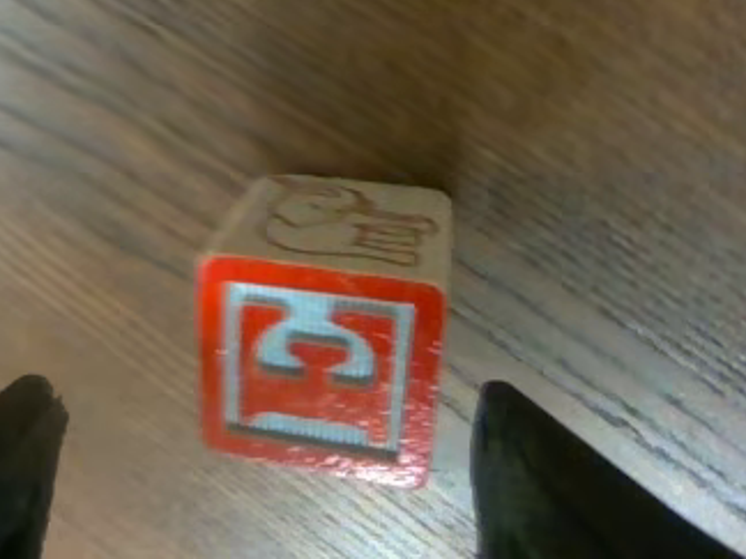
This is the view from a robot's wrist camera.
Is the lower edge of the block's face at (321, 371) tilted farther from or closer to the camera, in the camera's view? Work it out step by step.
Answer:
Normal (right, down, forward): x=-0.10, y=0.43, z=-0.90
Result: farther from the camera
